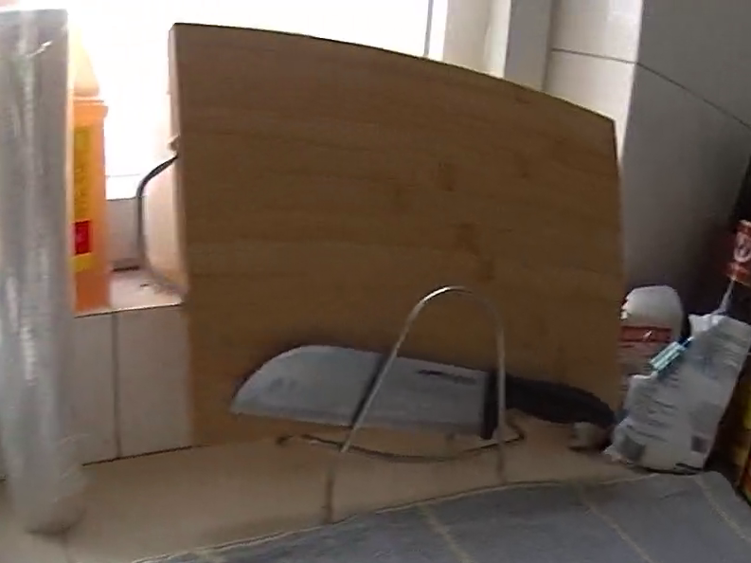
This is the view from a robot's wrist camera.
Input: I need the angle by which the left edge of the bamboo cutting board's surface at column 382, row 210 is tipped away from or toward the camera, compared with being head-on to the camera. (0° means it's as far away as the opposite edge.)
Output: 33 degrees toward the camera
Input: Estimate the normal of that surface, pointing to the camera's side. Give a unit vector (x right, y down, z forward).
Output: x=0.53, y=-0.03, z=-0.85
